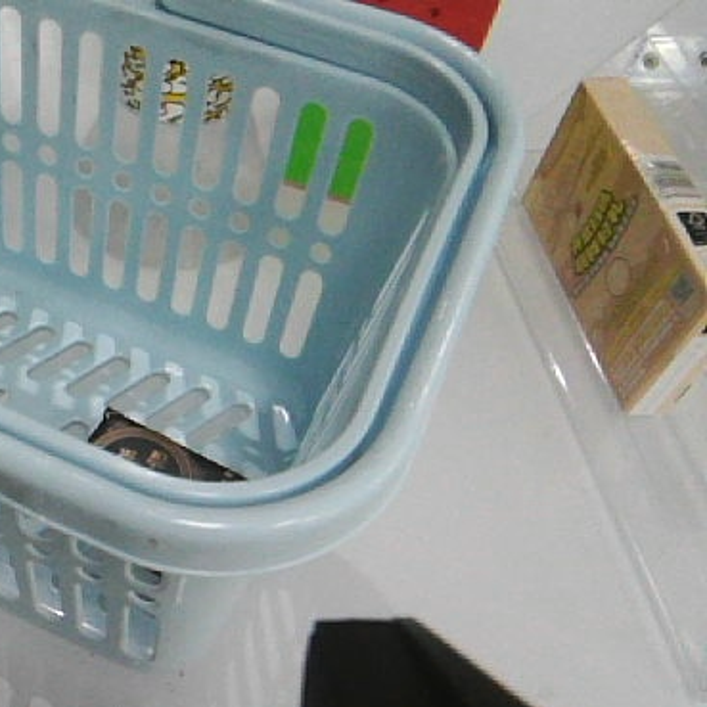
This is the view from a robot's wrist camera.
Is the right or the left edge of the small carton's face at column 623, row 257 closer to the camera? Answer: Right
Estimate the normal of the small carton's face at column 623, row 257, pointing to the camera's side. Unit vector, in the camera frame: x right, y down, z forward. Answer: x=-0.94, y=0.03, z=-0.34
